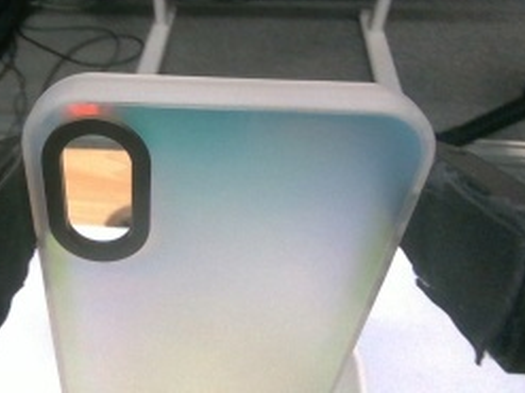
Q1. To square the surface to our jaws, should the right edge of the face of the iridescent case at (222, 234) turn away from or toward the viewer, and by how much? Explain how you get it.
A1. Normal (right, down, forward): (0.17, 0.59, -0.79)
Line between the fingertips: (0.98, -0.01, 0.20)
Result: 0°

